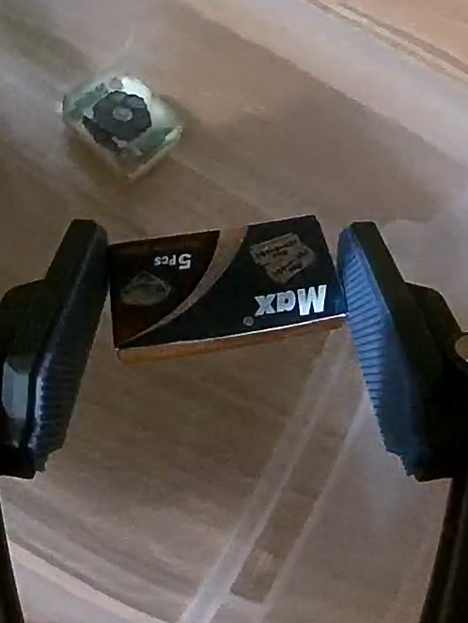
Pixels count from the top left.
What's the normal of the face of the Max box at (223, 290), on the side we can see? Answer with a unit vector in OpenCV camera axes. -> [0.02, -0.37, -0.93]
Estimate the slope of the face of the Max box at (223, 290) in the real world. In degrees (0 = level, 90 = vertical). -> 15 degrees
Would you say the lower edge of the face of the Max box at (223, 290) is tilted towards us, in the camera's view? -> yes
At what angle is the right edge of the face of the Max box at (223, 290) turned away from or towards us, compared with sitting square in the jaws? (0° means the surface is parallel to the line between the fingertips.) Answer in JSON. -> {"direction": "none", "degrees": 0}
